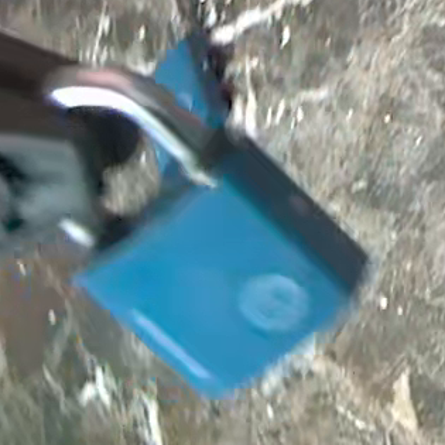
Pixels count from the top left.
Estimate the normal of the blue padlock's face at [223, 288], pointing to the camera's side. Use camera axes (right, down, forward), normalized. (-0.28, 0.61, -0.74)
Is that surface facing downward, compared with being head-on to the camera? Yes
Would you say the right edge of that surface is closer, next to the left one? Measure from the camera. Yes
